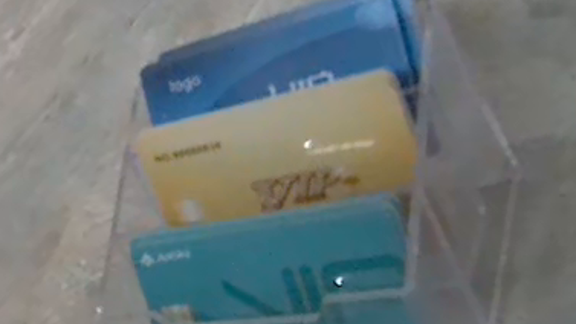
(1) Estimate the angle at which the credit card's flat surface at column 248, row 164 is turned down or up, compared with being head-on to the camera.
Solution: down by 16 degrees
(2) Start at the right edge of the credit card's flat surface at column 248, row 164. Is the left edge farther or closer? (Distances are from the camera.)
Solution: farther
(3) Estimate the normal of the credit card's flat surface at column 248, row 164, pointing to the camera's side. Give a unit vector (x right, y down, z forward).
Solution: (-0.40, 0.24, -0.88)
